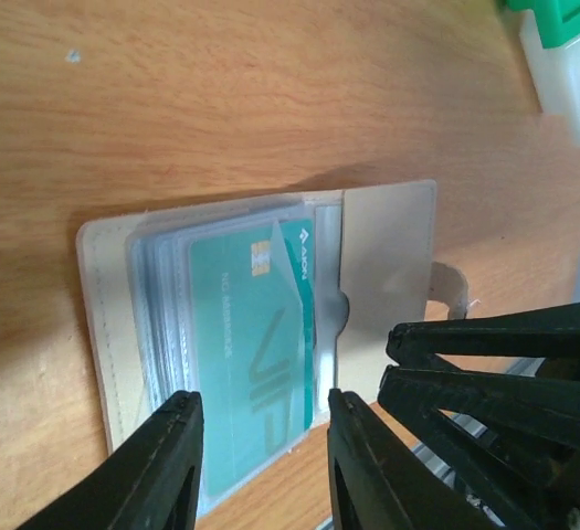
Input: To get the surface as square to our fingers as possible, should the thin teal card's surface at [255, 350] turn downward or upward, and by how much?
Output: Turn it downward by 14°.
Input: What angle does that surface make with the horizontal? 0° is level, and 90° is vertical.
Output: 1°.
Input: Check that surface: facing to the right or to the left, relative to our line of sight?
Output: To the right.
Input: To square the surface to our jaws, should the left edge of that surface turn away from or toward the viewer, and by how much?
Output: Turn it away from the viewer by 43°.
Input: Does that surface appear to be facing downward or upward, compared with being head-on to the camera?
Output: Downward.
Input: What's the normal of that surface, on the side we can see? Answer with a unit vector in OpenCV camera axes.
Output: (0.72, 0.16, -0.68)
